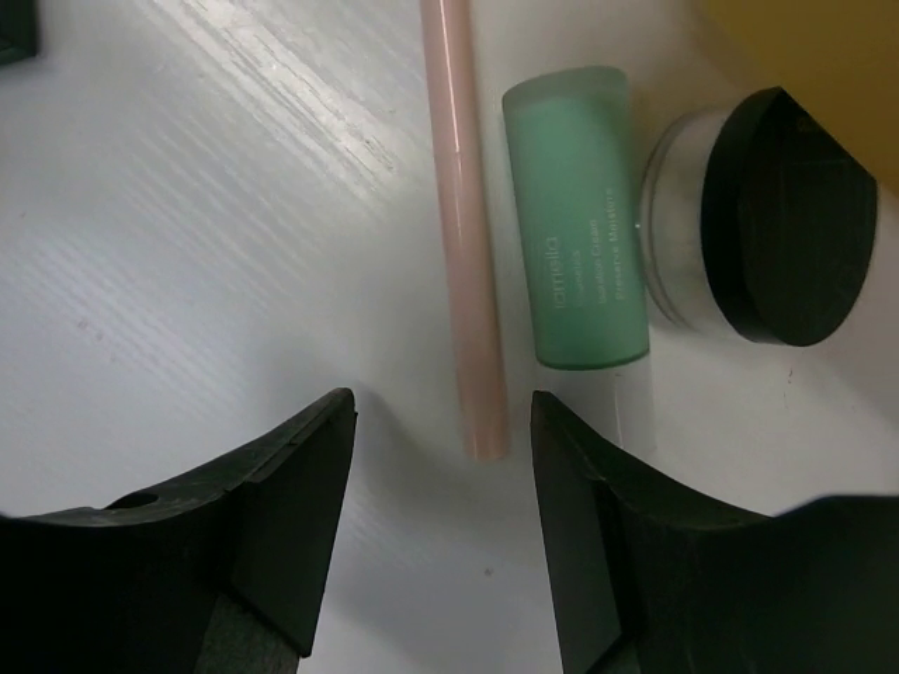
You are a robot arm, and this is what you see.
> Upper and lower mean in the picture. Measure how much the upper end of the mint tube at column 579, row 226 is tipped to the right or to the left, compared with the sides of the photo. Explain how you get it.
Ends: upper column 560, row 71; lower column 595, row 369
Result: 7° left
